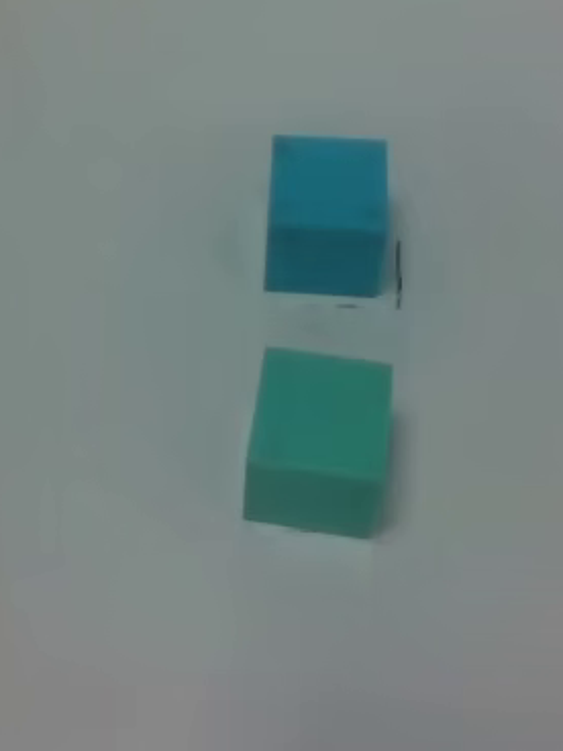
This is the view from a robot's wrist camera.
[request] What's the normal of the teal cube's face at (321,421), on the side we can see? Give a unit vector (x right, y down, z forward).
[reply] (0.06, -0.50, -0.87)
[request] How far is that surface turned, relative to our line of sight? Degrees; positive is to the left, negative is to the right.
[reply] -6
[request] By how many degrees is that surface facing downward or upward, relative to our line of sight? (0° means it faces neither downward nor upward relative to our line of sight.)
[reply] 28° up
